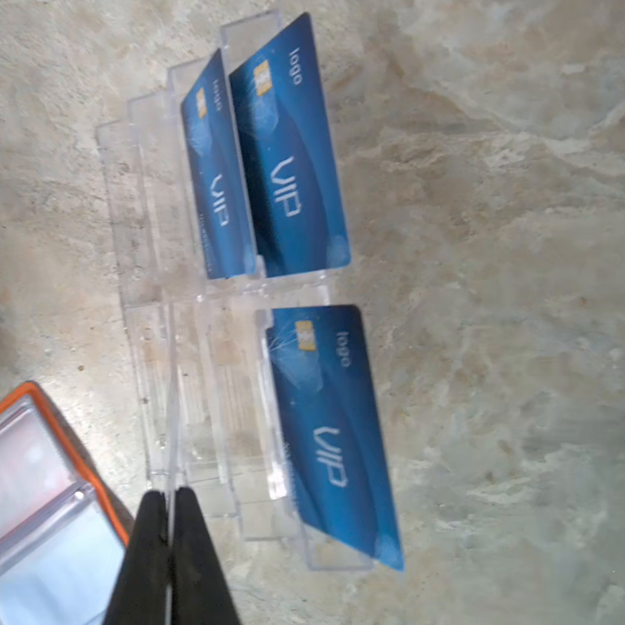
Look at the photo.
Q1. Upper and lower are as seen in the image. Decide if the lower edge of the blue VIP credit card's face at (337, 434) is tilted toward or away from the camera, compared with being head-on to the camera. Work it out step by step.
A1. Normal (right, down, forward): (-0.70, 0.18, -0.69)
Result: away

